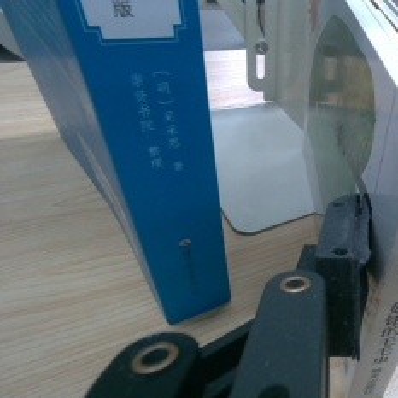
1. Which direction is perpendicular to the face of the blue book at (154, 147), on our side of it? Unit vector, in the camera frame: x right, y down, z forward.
(0.28, 0.61, -0.74)
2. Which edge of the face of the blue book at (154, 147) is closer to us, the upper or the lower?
The upper edge.
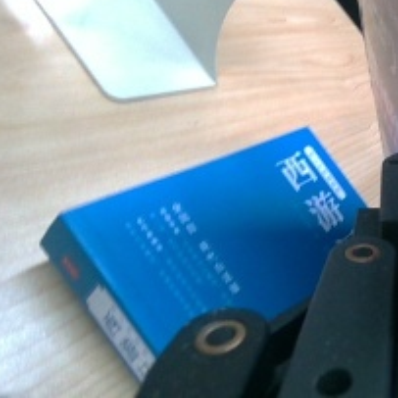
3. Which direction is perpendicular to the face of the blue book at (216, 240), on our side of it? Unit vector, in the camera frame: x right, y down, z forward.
(0.37, -0.47, -0.80)
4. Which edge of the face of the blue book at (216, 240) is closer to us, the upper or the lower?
The lower edge.
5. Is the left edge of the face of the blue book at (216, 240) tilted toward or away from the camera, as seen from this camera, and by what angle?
25 degrees toward the camera.
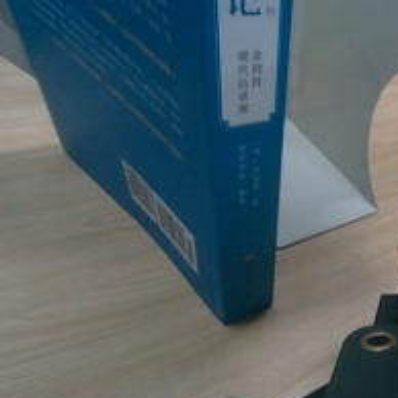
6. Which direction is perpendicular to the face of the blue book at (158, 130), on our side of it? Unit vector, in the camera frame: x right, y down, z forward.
(-0.86, 0.37, -0.35)
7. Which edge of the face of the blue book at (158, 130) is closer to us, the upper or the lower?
The upper edge.
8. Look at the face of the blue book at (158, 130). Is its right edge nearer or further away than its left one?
Nearer.
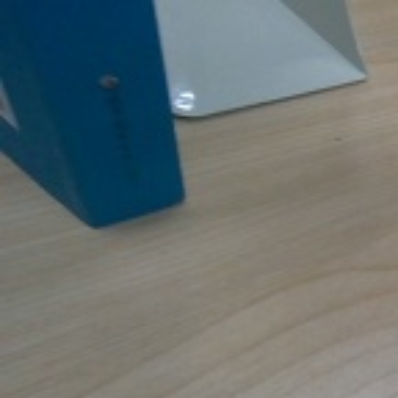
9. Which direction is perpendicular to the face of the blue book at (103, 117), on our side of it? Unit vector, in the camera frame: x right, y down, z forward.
(0.48, 0.59, -0.65)
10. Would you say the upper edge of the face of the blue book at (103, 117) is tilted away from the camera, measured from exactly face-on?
No.
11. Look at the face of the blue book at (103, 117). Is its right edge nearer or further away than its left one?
Further away.
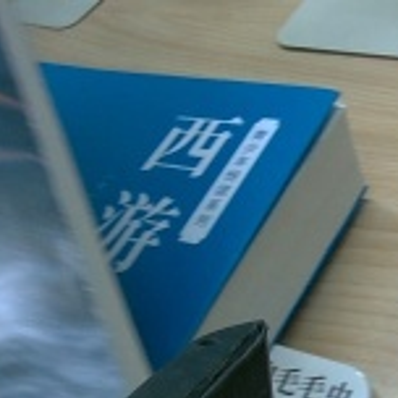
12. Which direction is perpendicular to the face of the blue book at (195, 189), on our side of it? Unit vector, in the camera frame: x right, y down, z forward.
(-0.45, -0.66, -0.60)
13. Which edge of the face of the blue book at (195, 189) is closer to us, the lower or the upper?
The lower edge.
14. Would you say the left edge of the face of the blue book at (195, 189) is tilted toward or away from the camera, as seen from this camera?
Away from the camera.
